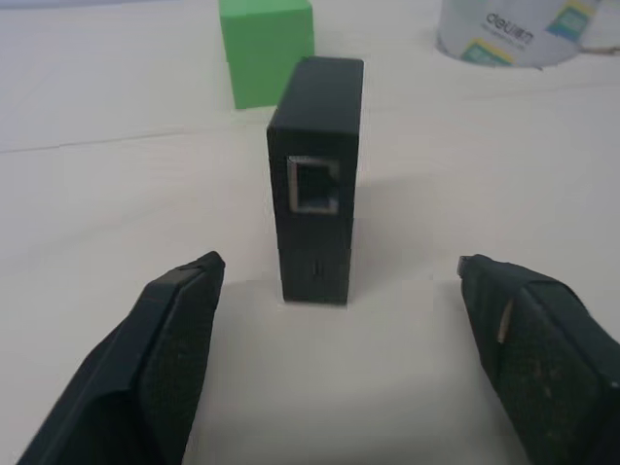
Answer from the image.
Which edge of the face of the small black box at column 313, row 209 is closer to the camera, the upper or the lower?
Upper
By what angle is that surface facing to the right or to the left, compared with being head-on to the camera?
10° left
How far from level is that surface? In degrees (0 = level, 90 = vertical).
87°
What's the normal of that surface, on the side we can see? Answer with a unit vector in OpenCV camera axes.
[-0.16, 0.61, -0.78]
